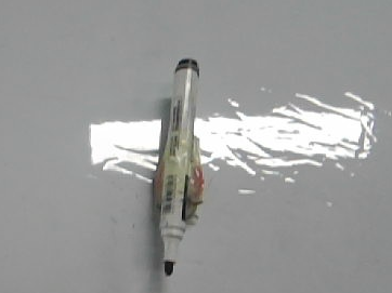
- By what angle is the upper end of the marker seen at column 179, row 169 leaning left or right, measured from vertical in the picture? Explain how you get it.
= Ends: upper column 188, row 58; lower column 170, row 275
Result: Right by 5 degrees
